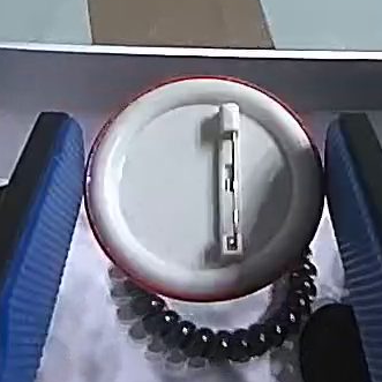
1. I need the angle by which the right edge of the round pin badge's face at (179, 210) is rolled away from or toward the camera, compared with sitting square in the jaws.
0 deg
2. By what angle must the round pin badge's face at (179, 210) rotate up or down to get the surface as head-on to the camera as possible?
Turn it 13 deg down
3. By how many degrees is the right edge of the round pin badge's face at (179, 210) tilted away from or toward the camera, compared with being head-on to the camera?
1 deg toward
